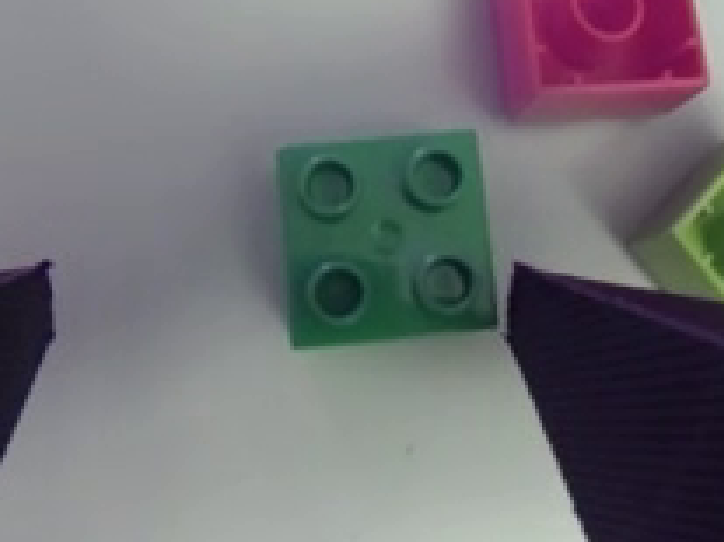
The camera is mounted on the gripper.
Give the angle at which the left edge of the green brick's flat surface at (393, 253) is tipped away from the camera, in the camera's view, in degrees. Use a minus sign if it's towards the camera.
-5
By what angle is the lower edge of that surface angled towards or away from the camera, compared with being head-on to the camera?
towards by 5°
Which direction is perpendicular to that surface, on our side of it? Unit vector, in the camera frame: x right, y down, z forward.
[0.05, -0.07, -1.00]
